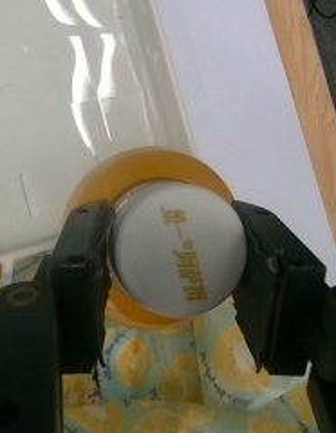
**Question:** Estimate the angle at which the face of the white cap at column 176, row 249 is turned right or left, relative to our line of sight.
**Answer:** right by 10 degrees

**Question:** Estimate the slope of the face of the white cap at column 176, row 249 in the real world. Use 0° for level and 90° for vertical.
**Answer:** 15 degrees

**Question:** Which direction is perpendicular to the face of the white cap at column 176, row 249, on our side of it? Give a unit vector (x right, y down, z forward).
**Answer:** [0.15, -0.06, -0.99]

